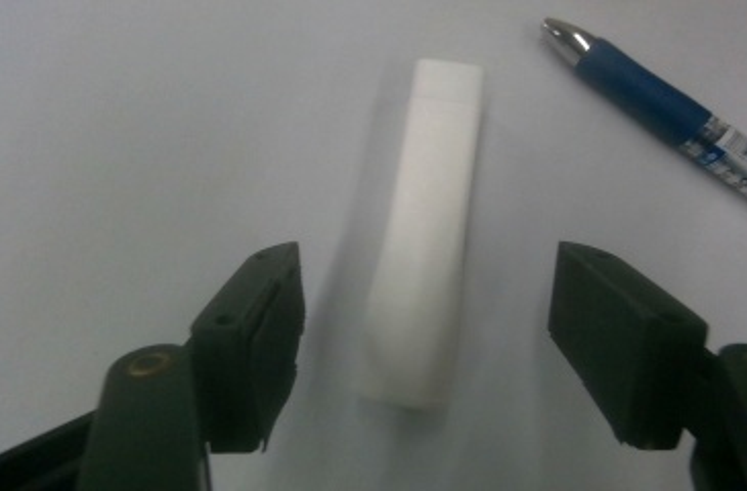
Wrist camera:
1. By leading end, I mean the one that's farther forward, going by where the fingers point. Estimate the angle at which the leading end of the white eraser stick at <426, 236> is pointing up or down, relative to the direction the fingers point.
up by 63°
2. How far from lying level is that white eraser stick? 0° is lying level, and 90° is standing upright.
2°
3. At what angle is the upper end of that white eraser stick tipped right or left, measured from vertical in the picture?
right by 8°
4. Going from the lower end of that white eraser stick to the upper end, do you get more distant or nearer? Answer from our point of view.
more distant
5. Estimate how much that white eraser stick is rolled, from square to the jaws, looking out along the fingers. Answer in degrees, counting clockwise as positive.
10
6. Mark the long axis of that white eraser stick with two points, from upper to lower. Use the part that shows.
<450, 63> and <402, 405>
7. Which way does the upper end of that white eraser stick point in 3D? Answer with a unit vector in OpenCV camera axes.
x=0.16, y=-0.97, z=0.17
